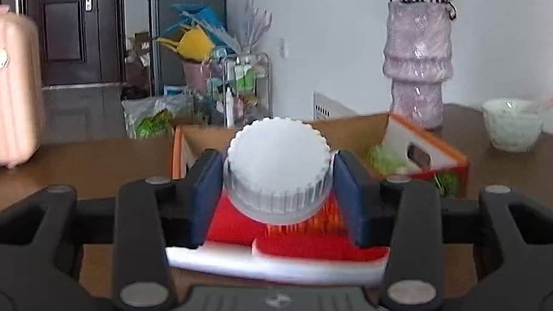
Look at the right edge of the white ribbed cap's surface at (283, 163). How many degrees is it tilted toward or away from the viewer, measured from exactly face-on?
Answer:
Toward the viewer by 2°
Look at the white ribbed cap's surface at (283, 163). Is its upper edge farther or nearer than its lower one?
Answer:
Farther
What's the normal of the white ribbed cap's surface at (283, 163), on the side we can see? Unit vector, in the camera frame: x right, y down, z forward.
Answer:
(-0.04, -0.58, -0.81)
